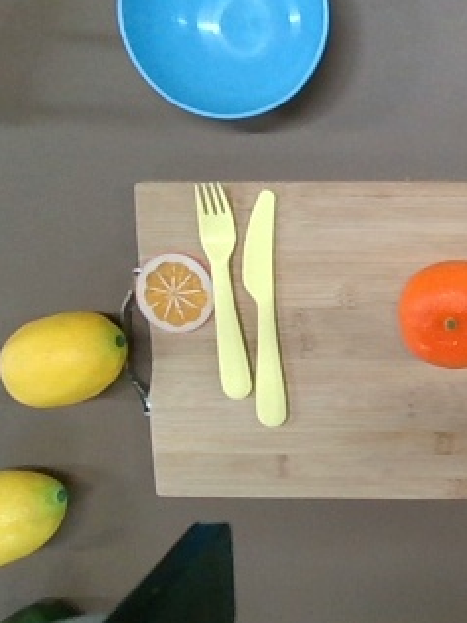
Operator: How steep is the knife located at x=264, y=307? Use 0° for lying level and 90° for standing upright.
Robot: 0 degrees
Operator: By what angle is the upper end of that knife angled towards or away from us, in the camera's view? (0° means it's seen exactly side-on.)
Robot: 12 degrees towards us
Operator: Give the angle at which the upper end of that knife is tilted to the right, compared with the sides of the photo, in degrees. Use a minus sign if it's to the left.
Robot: -4
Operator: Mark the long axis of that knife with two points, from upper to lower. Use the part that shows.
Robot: x=255, y=190 and x=273, y=425
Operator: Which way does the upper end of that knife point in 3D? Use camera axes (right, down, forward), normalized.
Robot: [-0.09, -0.98, -0.20]
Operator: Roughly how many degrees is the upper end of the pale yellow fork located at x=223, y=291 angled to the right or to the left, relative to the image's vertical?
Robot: 6 degrees to the left
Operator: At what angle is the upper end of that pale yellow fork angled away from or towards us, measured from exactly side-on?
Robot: 10 degrees towards us
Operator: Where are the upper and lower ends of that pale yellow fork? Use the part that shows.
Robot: x=211, y=183 and x=235, y=400
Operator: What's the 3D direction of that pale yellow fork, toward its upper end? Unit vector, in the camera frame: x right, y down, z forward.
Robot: [-0.11, -0.98, -0.19]
